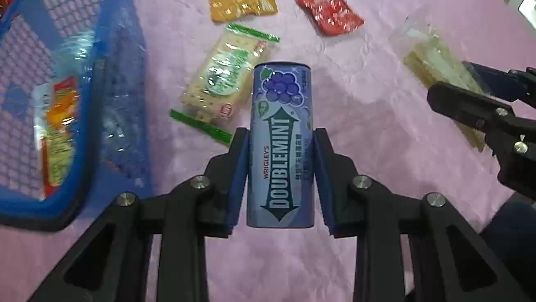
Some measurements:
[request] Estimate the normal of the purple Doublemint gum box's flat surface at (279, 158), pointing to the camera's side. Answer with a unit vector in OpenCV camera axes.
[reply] x=-0.09, y=-0.15, z=-0.98
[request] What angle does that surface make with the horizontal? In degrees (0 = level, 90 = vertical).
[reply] 11°
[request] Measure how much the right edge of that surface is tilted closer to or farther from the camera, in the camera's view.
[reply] 3° closer
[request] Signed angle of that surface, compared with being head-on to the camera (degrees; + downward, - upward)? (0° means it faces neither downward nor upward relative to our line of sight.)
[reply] -7
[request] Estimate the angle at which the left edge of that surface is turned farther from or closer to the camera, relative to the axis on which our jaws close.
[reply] 3° farther
